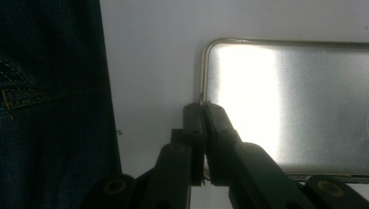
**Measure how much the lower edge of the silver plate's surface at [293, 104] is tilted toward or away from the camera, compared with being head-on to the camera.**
away by 15°

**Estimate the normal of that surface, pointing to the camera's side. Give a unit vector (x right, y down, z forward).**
(0.04, 0.22, -0.97)

